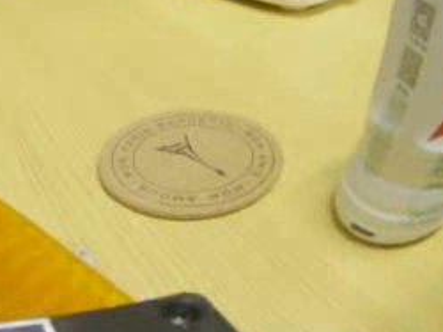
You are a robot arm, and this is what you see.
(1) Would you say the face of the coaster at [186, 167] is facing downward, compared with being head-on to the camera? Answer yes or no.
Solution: no
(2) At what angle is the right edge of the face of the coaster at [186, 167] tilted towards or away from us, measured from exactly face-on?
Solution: away by 7 degrees
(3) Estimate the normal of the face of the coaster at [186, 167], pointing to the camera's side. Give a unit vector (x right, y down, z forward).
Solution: x=0.11, y=-0.76, z=-0.64
